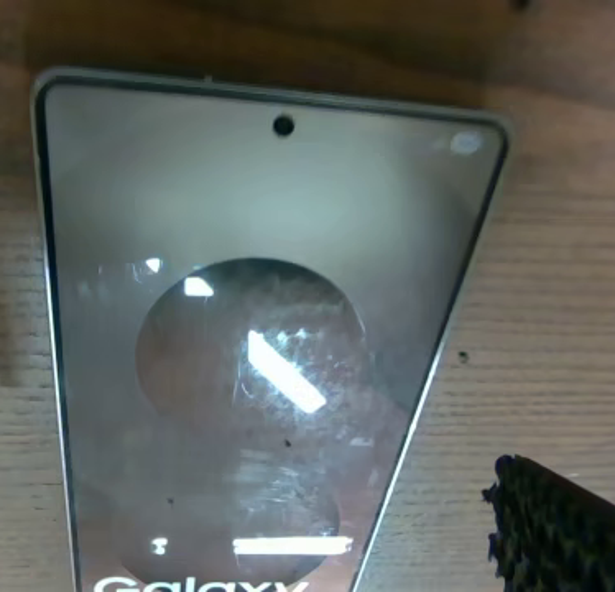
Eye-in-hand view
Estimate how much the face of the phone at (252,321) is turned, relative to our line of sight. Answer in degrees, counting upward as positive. -33
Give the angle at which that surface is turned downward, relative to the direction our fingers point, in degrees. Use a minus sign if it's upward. 4
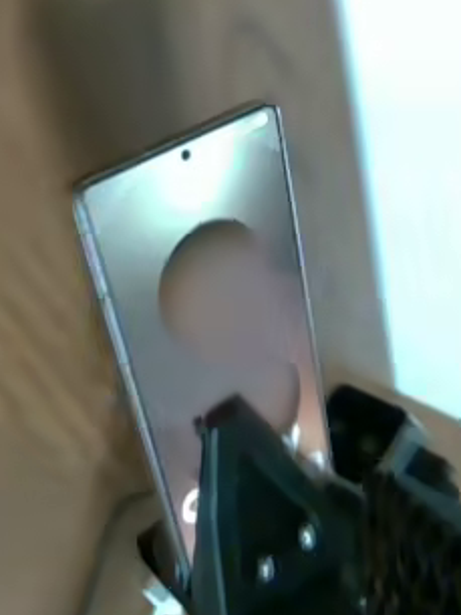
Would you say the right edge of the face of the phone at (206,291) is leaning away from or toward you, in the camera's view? Away.
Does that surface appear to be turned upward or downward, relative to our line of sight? Down.
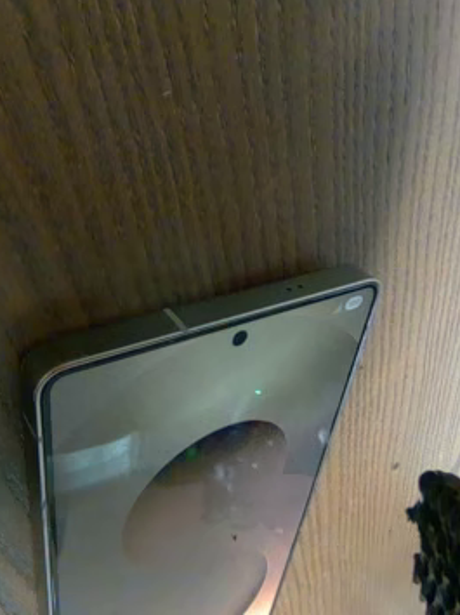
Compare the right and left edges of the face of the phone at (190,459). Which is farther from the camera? Right.
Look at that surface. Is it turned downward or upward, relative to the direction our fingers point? Down.
